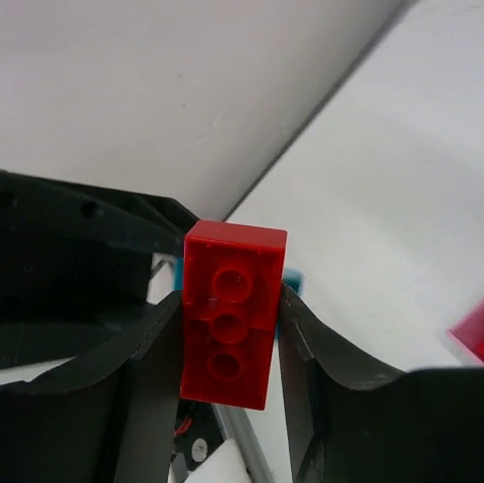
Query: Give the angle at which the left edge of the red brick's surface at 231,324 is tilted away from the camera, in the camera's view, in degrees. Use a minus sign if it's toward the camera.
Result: 7
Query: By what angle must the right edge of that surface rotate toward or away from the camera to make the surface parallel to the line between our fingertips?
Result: turn it 4 degrees away from the camera
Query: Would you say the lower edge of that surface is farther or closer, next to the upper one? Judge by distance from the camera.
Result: farther
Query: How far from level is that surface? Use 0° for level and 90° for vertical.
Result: 58 degrees
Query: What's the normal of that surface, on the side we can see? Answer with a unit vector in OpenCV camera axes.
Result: x=-0.09, y=0.26, z=-0.96
